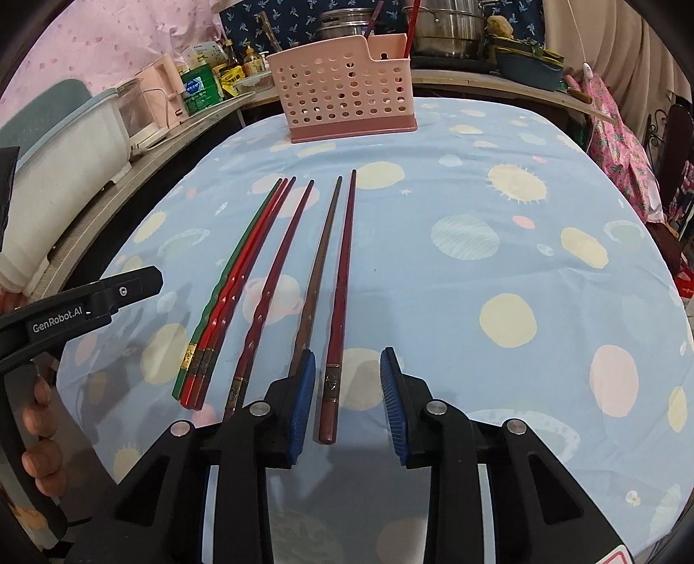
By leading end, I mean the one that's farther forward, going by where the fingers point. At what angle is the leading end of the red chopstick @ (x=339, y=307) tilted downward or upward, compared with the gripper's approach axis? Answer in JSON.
{"direction": "up", "degrees": 39}

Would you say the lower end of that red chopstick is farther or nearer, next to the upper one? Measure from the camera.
Nearer.

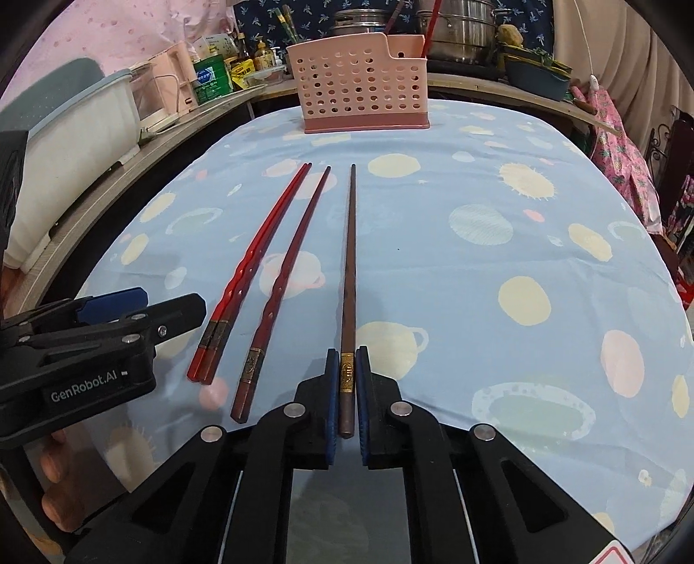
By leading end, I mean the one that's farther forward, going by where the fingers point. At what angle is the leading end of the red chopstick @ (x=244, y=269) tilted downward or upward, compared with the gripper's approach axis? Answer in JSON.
{"direction": "up", "degrees": 38}

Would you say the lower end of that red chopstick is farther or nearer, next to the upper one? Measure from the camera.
Nearer.

